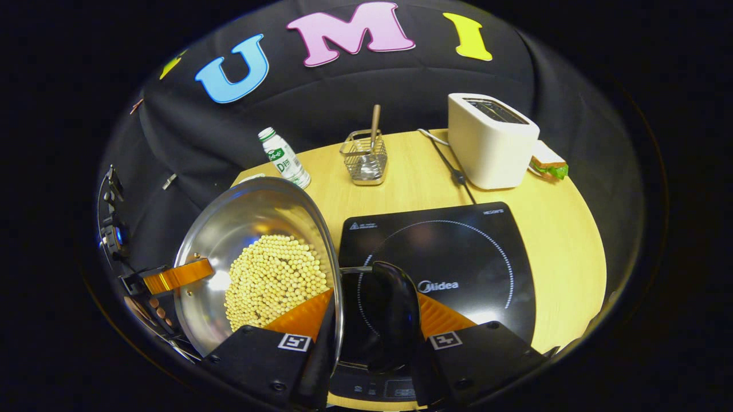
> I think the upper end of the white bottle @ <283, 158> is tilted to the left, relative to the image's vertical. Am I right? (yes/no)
Yes.
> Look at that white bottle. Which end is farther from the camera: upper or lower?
Lower.
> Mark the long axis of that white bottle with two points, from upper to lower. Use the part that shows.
<263, 130> and <306, 187>
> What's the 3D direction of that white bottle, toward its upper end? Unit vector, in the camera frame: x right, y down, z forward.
[-0.31, -0.64, -0.70]
